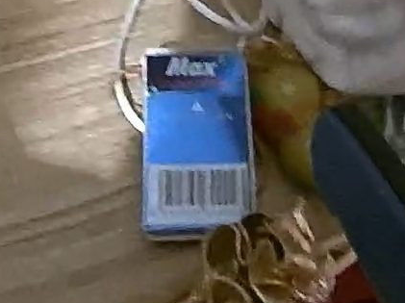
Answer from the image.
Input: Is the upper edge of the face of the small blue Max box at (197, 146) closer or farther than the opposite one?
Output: farther
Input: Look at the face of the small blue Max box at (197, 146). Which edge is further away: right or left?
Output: right
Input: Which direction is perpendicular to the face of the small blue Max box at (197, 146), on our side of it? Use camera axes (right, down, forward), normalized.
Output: (0.15, -0.30, -0.94)
